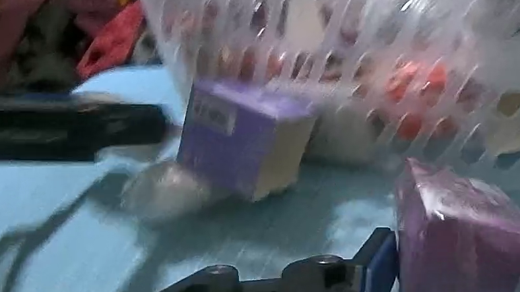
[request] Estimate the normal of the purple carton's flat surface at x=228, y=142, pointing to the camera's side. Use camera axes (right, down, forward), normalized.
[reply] (-0.54, 0.14, -0.83)
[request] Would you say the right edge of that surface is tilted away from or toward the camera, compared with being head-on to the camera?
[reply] toward the camera
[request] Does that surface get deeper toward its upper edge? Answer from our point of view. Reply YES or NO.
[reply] NO
